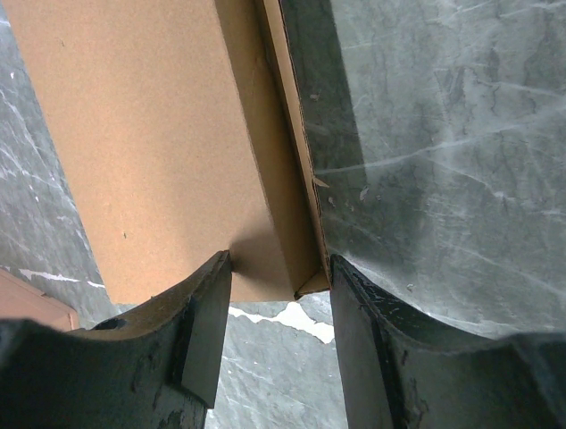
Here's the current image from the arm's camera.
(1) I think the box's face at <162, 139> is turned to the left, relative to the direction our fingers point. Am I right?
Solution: yep
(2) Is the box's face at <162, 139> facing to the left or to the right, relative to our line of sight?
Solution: left
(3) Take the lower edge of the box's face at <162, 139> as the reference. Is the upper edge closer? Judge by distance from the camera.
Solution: yep
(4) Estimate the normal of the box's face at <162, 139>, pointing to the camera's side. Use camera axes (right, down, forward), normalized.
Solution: x=-0.47, y=0.27, z=-0.84
